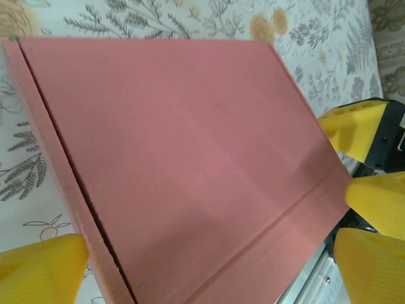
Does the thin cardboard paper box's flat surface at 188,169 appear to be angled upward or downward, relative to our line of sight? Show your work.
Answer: Normal (right, down, forward): (0.53, -0.35, -0.77)
Result: Up.
